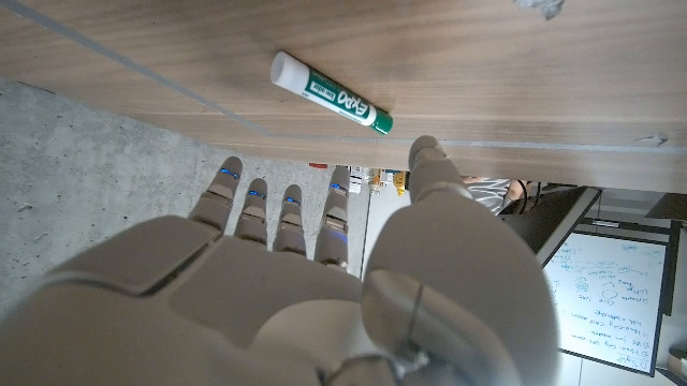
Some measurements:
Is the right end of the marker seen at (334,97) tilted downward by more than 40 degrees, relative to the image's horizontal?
Nope.
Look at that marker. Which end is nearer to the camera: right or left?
Left.
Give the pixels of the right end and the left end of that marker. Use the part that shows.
(391,127) and (272,64)
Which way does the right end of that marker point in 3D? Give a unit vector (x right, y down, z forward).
[0.71, 0.10, 0.70]
